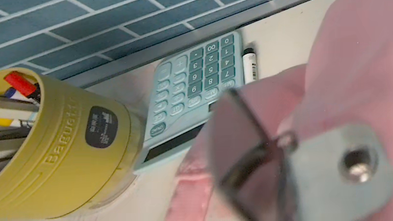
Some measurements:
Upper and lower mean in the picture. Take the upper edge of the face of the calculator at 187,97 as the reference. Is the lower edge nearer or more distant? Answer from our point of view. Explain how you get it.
Normal (right, down, forward): x=-0.53, y=-0.39, z=-0.75
Result: Nearer.
